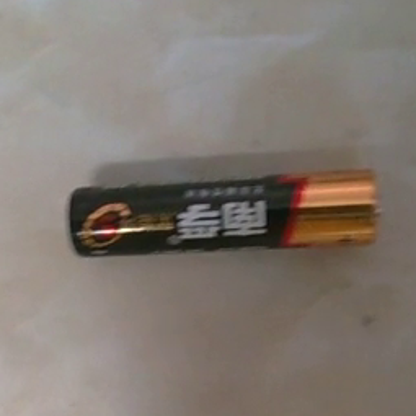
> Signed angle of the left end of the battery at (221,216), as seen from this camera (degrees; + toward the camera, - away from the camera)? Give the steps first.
Ends: left (70,228); right (377,206)
Axis, right to left (right, down, forward): x=-0.99, y=0.07, z=0.09
Result: -4
